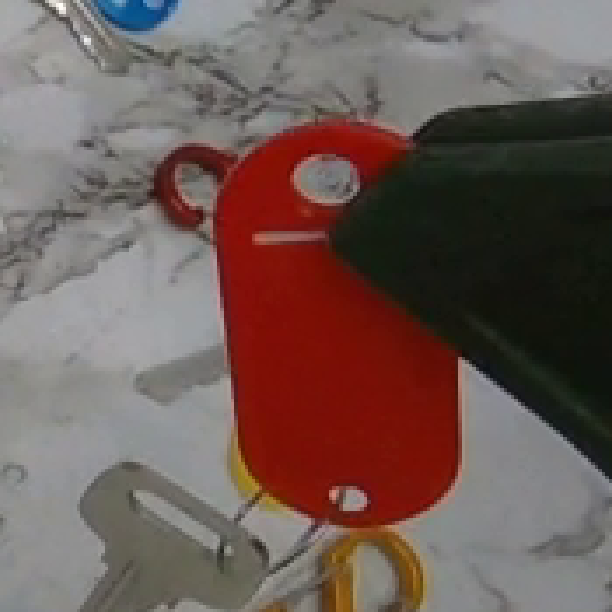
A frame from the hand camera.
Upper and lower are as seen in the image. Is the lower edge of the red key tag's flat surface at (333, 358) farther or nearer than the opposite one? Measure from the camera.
farther
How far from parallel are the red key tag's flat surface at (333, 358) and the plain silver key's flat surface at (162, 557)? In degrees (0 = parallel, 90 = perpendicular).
65 degrees
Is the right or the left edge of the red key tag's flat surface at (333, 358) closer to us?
the right edge
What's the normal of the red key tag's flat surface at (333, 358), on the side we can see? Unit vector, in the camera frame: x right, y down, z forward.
[-0.13, 0.48, -0.87]
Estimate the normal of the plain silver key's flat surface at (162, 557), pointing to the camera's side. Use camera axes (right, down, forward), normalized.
[0.59, -0.31, -0.74]
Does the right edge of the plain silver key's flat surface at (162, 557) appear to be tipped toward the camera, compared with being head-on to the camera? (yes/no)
no
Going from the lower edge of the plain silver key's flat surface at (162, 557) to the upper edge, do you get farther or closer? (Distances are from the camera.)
farther
